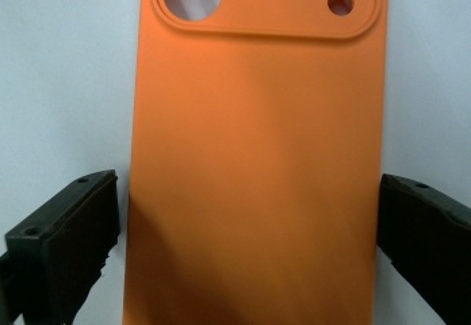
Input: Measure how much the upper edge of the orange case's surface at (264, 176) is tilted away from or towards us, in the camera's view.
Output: towards us by 5°
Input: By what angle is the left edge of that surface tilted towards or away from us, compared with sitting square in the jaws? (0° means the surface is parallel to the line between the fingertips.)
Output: away from us by 1°
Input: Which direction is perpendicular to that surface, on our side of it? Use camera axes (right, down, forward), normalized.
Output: (0.05, 0.04, -1.00)
